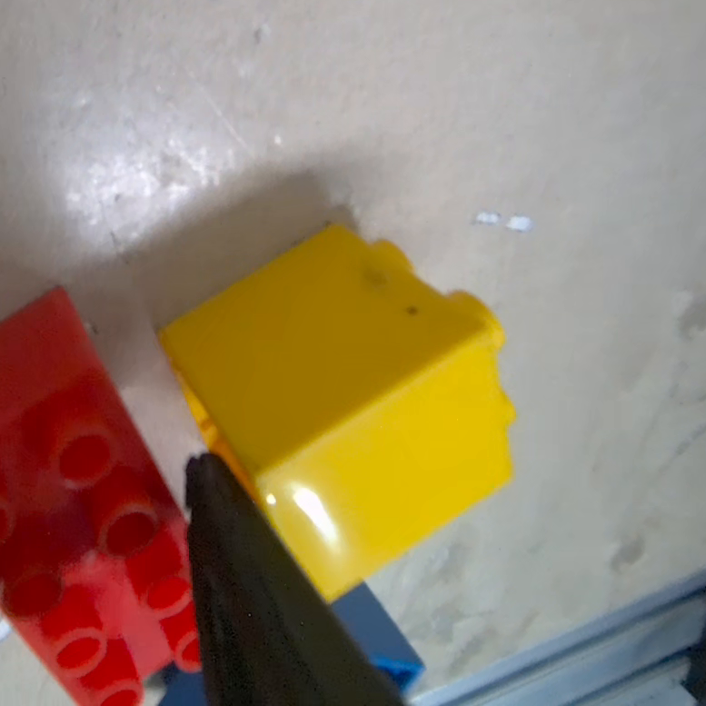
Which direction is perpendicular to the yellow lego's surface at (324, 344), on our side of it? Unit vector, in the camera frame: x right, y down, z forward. (-0.08, -0.60, -0.79)
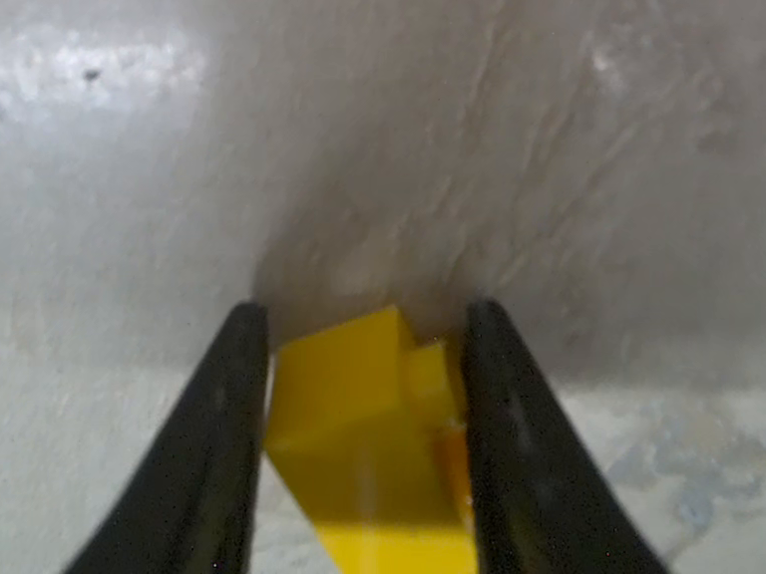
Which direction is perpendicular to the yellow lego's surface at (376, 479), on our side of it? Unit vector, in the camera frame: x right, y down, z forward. (-0.01, 0.68, -0.74)
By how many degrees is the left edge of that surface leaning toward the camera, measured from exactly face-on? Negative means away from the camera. -2
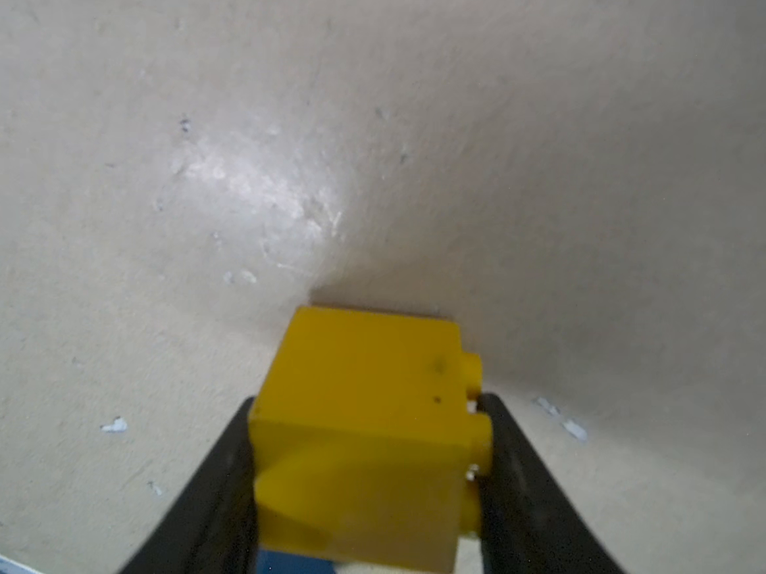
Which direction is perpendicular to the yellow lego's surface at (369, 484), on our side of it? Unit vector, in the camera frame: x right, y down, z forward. (-0.06, 0.44, -0.90)
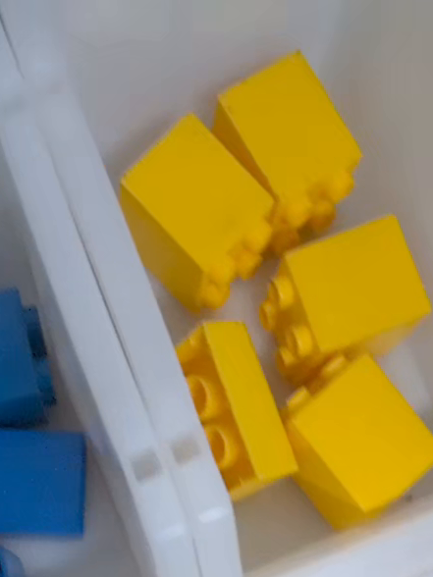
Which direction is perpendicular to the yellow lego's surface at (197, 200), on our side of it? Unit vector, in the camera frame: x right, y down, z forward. (0.07, -0.35, -0.94)
